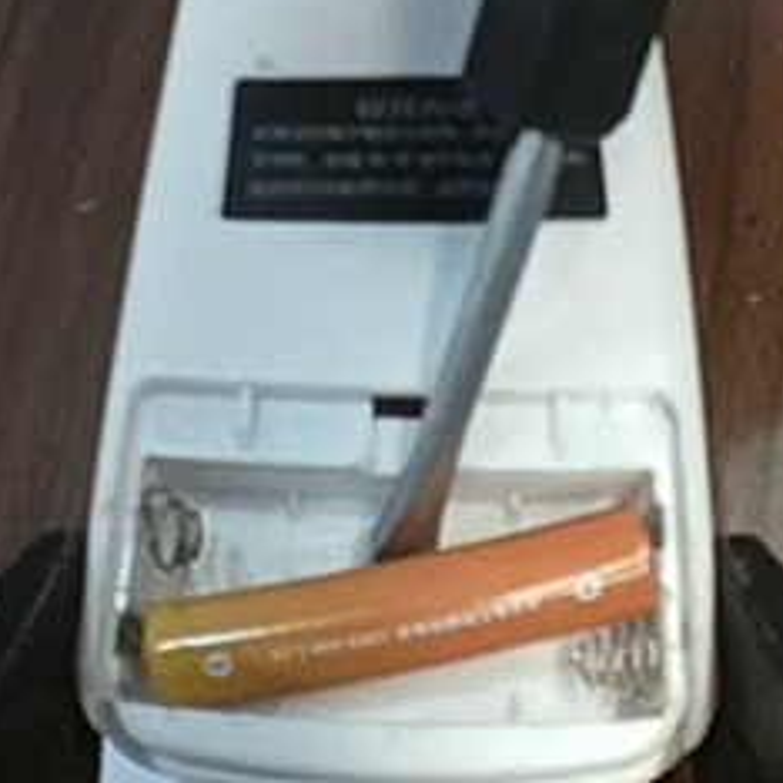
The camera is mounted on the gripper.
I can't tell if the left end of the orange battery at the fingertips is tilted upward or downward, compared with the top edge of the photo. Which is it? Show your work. Ends: left column 139, row 662; right column 655, row 555
Result: downward
